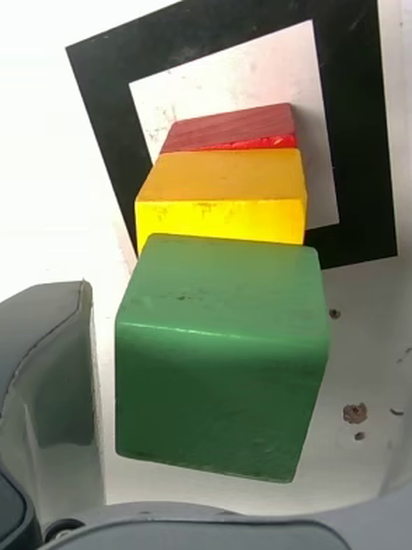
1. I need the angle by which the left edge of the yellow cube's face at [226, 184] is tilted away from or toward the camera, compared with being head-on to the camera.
away by 4°
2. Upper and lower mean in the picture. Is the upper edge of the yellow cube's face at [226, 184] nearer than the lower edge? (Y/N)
N
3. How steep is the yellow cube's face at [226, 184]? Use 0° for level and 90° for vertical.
89°
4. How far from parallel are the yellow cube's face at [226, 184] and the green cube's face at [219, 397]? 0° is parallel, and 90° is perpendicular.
86°
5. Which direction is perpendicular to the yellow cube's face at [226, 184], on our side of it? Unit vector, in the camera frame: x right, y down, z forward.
[-0.03, -0.87, -0.49]
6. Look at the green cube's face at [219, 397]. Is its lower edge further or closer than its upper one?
further
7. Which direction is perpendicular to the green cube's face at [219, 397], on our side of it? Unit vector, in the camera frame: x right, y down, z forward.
[-0.12, 0.43, -0.90]
